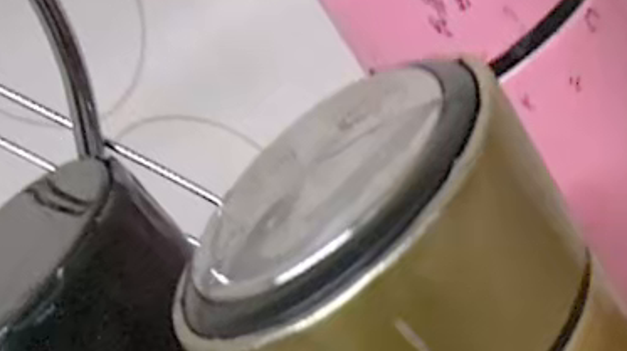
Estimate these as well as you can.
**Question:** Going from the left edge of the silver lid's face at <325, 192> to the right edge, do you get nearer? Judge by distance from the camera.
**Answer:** Yep.

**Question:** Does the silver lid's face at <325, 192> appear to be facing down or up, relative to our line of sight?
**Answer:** Up.

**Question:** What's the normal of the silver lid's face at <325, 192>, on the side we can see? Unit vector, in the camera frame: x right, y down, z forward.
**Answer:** [-0.59, -0.75, -0.31]

